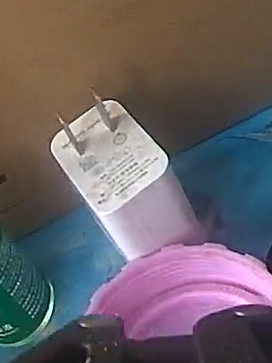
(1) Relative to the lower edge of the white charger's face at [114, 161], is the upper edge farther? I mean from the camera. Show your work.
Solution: Normal (right, down, forward): x=-0.33, y=-0.60, z=-0.73
Result: yep
